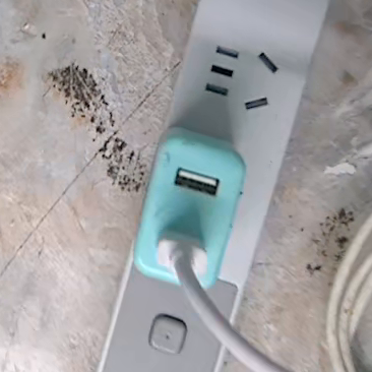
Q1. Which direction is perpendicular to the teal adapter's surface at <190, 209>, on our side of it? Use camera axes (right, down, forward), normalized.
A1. x=0.10, y=0.15, z=-0.98

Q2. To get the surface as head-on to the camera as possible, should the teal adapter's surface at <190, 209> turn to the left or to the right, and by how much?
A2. turn it 6 degrees to the left

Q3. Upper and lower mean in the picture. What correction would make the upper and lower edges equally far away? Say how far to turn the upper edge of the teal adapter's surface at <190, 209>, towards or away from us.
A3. turn it 11 degrees away from us

